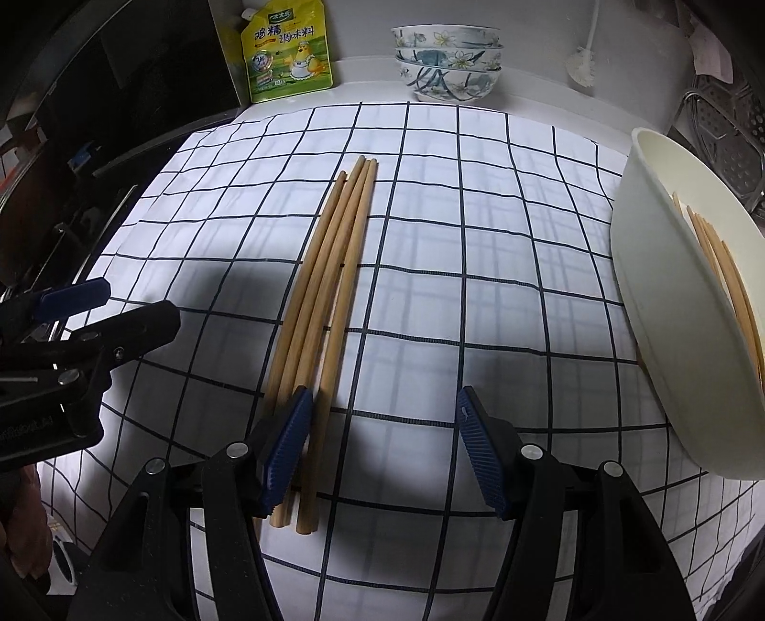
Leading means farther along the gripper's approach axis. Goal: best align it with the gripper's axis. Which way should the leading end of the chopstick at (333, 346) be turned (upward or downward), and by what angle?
Turn it 49° down.

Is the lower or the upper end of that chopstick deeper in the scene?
Upper.

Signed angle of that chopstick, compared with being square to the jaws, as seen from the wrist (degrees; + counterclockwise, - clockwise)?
-9

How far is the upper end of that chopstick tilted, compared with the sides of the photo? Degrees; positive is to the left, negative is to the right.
-11

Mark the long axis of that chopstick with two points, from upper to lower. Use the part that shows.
(377, 160) and (303, 534)

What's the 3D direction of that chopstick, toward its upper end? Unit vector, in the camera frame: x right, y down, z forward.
x=0.12, y=-0.87, z=0.48

